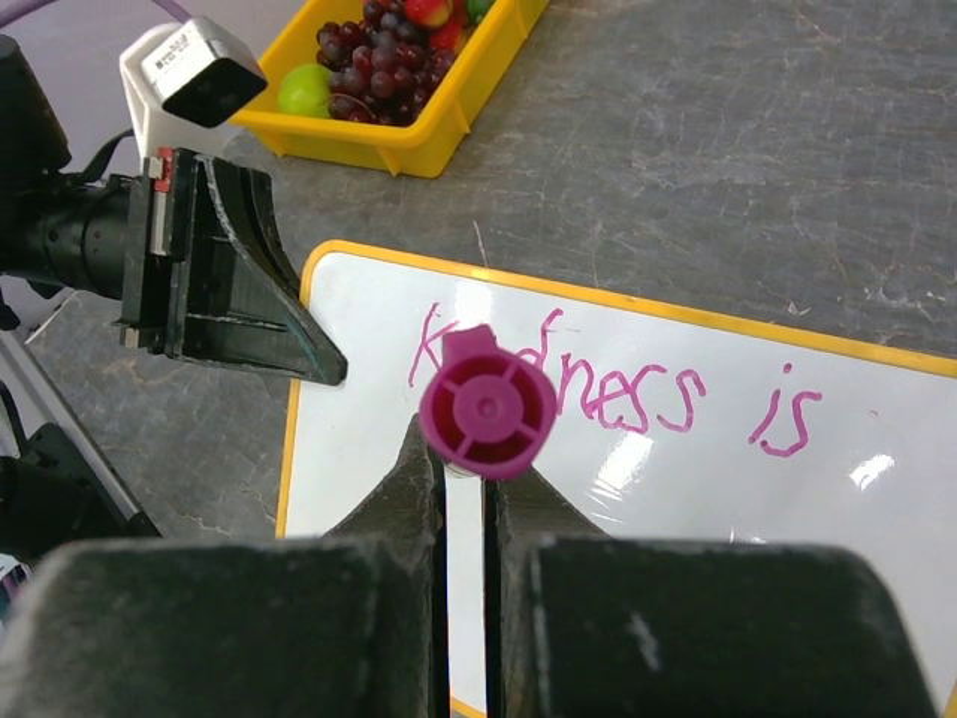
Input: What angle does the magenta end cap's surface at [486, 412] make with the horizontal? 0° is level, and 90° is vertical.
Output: 40 degrees
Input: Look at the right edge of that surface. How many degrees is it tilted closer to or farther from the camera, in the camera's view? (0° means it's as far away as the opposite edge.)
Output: 0 degrees
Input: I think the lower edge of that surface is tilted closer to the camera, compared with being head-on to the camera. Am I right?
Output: no
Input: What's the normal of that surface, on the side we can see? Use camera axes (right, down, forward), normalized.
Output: [-0.01, 0.13, -0.99]
